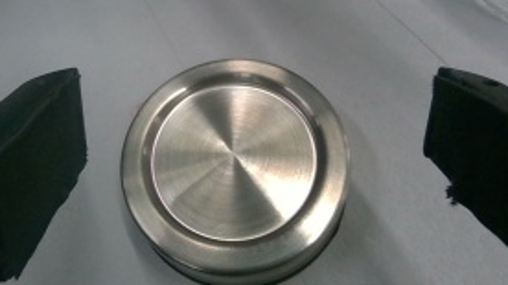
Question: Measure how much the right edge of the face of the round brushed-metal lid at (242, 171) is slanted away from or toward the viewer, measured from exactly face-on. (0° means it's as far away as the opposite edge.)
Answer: 4 degrees toward the viewer

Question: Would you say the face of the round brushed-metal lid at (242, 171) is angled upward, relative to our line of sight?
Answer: Yes

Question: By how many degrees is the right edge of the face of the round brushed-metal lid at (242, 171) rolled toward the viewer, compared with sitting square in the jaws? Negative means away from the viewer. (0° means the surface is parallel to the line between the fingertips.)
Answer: 7

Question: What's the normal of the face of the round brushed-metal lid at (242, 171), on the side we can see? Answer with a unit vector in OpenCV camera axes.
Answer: (-0.04, -0.41, -0.91)

